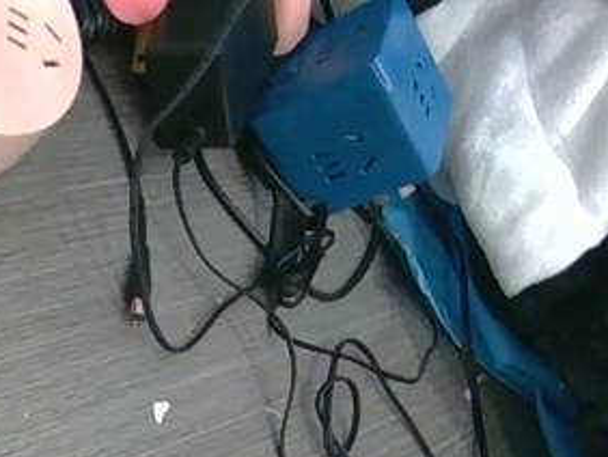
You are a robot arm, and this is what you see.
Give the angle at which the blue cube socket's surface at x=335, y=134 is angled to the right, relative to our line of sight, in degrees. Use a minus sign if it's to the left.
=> -10
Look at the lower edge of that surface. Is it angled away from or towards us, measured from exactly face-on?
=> away from us
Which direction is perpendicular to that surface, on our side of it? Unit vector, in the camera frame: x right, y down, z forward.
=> (-0.18, 0.58, -0.80)
